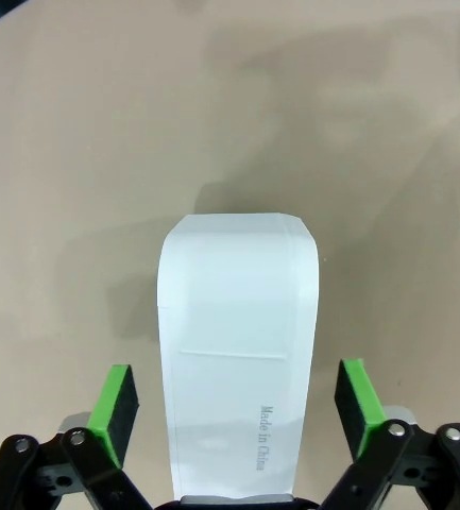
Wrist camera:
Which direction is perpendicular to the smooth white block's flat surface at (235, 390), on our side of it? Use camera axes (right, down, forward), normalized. (-0.03, 0.25, -0.97)
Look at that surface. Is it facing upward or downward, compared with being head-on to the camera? down
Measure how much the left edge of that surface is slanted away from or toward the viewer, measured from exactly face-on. 1 degree away
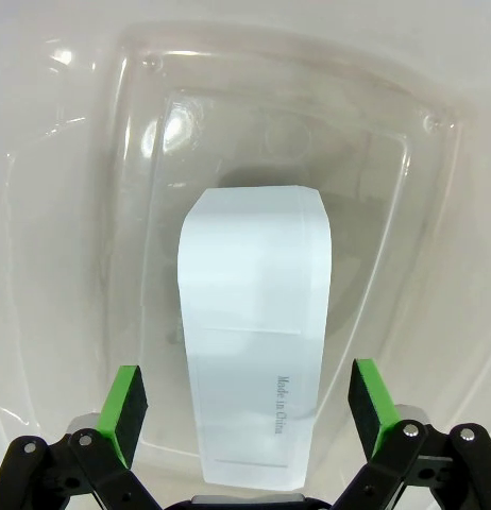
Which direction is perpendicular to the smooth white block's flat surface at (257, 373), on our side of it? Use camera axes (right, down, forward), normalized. (-0.07, 0.39, -0.92)
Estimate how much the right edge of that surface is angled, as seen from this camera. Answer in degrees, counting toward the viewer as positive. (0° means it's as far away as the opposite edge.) 3
